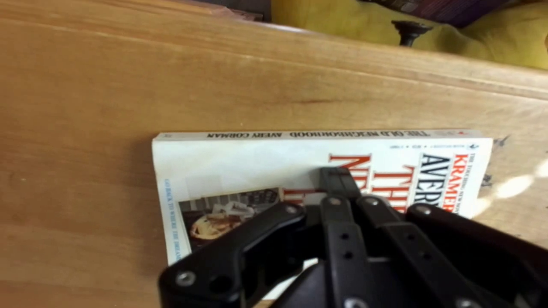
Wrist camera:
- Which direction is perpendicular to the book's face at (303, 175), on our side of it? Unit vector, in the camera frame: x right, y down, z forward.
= [0.05, 0.37, -0.93]
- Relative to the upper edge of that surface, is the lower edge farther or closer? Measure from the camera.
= farther
